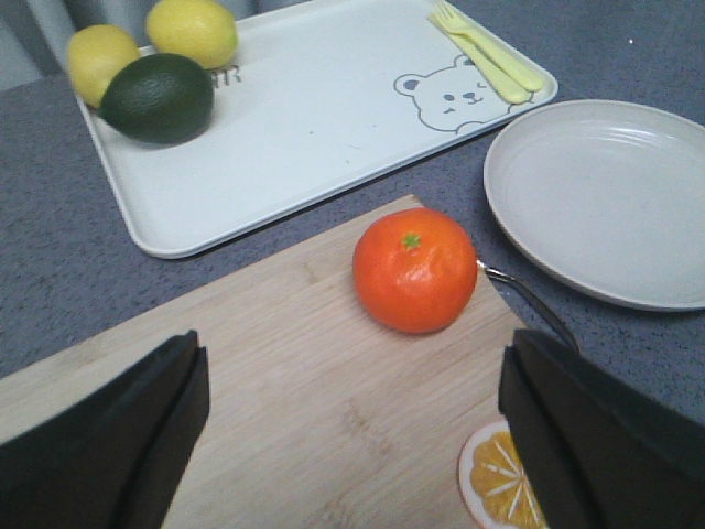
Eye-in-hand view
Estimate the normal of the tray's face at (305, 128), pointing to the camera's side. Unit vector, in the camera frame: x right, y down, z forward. x=0.01, y=-0.60, z=-0.80
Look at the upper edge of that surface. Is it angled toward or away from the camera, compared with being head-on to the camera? away
